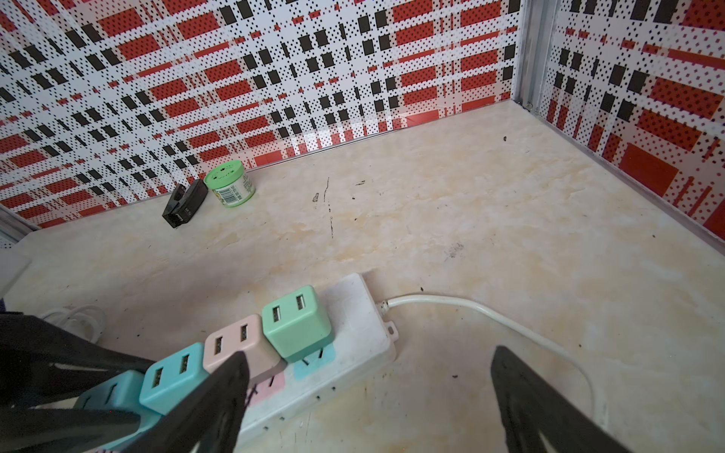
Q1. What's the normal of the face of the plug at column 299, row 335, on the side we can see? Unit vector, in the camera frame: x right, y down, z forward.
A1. [0.35, 0.55, -0.76]

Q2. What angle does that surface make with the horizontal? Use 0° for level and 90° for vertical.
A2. 88°

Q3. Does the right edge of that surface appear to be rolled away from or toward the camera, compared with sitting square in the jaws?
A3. away

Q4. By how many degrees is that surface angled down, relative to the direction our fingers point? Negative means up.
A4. 8

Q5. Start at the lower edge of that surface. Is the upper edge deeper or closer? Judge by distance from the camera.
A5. closer

